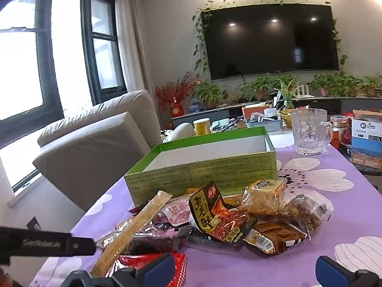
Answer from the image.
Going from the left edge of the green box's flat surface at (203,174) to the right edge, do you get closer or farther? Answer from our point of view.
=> Closer
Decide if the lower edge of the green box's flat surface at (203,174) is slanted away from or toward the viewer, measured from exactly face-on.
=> Away from the viewer
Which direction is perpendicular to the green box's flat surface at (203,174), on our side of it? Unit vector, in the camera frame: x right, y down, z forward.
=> (-0.20, 0.27, -0.94)
